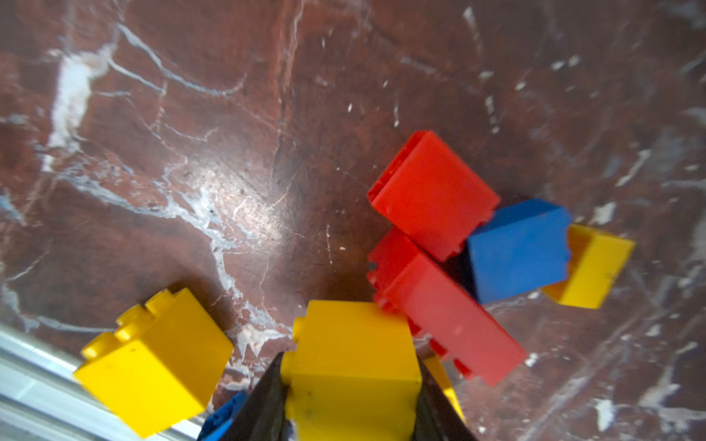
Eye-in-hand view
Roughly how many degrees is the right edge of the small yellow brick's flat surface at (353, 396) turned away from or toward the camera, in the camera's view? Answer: Toward by 1 deg.
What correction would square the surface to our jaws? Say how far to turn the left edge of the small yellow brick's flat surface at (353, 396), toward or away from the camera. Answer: Turn it toward the camera by 3 deg.
